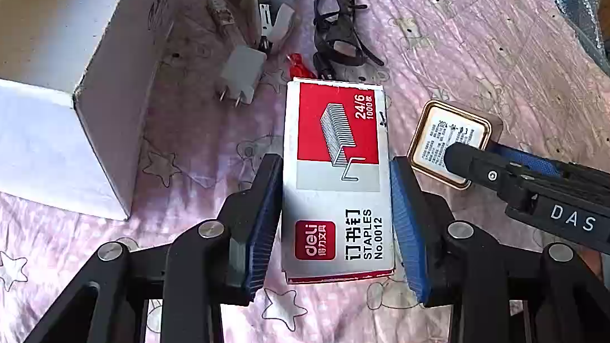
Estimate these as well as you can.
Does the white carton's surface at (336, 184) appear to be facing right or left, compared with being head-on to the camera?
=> right
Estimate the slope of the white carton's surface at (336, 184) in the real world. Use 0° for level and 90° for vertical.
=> 18 degrees
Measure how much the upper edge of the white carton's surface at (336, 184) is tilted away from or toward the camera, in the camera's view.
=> 10 degrees away
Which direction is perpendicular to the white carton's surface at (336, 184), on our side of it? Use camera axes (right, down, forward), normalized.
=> (0.10, -0.20, -0.97)
